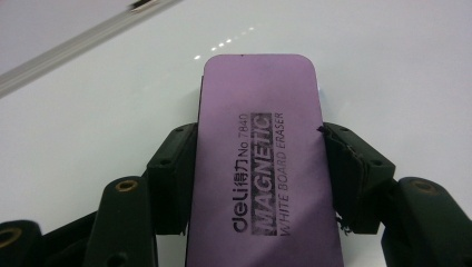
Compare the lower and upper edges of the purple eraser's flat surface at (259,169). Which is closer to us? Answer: the lower edge
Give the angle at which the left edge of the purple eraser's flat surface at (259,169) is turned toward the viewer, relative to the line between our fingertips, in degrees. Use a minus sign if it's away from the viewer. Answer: -1
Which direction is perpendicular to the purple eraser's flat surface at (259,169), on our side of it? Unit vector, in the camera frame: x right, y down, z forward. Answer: (-0.01, -0.41, -0.91)
